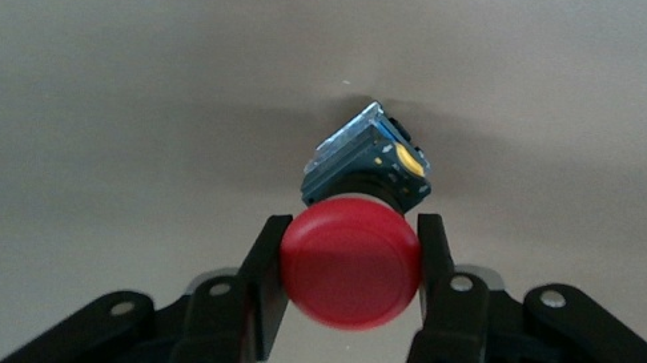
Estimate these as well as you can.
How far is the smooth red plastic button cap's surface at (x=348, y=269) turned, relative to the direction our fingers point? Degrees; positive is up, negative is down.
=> -5
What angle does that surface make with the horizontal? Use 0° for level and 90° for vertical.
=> 6 deg
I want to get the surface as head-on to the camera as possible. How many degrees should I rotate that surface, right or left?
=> Turn it 8 deg right
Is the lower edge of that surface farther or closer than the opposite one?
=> Farther
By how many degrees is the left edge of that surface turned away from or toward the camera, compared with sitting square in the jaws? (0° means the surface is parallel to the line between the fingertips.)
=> 3 deg away
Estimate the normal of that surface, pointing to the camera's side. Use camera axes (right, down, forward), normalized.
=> x=-0.16, y=0.40, z=-0.90
